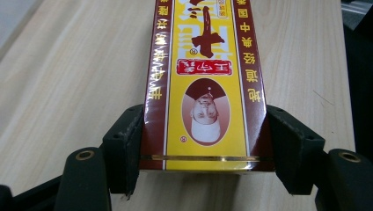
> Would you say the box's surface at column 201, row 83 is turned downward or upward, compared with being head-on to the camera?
up
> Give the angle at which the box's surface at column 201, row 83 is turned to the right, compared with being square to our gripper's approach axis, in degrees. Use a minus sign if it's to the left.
1
